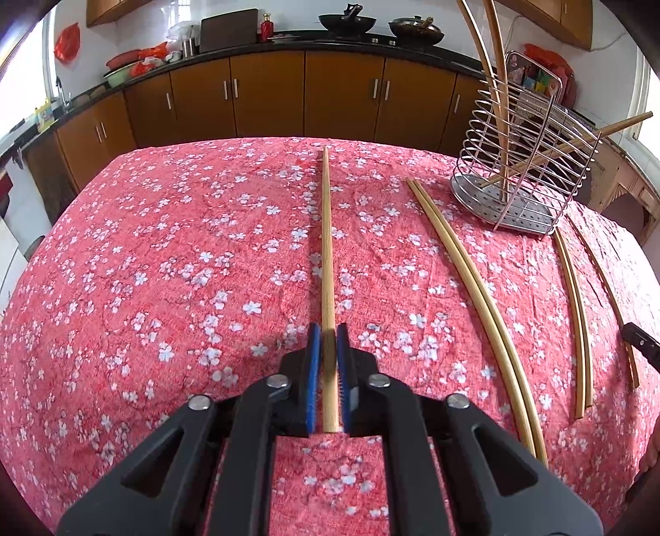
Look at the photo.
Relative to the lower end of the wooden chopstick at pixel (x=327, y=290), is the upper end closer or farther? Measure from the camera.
farther

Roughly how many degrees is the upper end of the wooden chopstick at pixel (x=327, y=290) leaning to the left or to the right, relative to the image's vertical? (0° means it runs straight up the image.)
left by 1°

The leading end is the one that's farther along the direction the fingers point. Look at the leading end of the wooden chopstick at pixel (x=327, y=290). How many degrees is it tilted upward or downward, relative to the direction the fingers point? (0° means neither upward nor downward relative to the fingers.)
up by 36°

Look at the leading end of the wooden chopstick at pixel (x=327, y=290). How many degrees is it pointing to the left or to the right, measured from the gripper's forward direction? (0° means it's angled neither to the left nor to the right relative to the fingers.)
left by 1°

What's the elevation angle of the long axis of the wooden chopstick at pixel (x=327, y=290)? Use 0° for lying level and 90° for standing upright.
0°

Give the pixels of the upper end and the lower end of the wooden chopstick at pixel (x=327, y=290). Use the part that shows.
(x=325, y=147) and (x=330, y=432)

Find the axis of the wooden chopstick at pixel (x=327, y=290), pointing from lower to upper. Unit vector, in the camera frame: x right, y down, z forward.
[-0.02, -0.78, 0.63]

